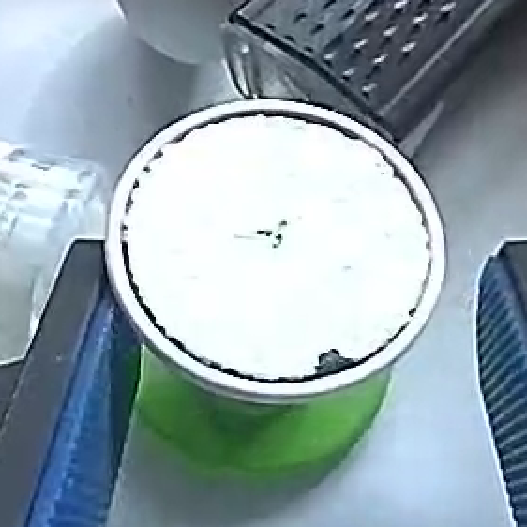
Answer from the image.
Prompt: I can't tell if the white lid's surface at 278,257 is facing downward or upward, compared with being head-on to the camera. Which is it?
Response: Upward.

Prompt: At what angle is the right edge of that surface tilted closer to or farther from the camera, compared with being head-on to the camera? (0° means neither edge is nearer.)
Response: 1° farther from the camera.

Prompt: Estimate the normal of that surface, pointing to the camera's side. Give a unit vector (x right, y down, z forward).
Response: (0.01, -0.43, -0.90)

